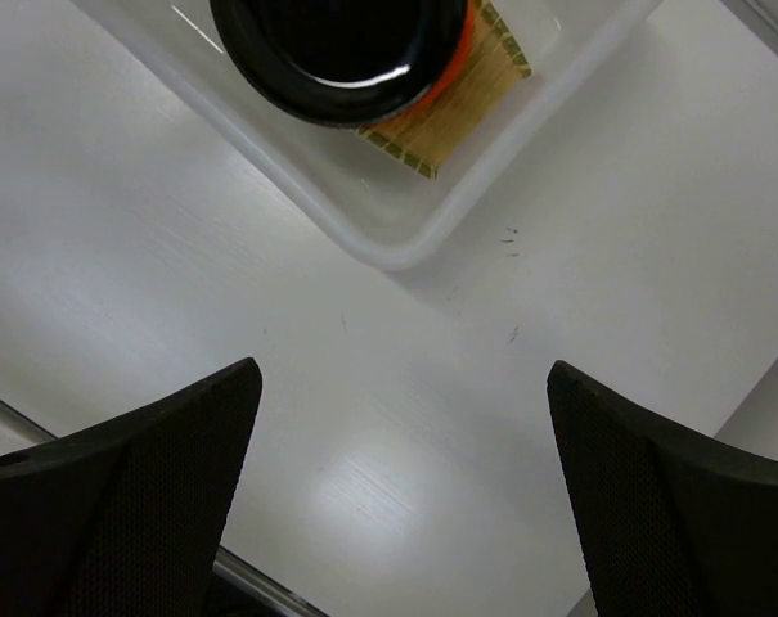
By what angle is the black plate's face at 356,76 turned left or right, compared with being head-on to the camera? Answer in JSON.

{"direction": "left", "degrees": 6}

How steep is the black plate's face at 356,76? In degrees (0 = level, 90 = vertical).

7°

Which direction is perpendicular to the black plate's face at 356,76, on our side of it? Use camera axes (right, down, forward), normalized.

x=-0.04, y=0.22, z=-0.97

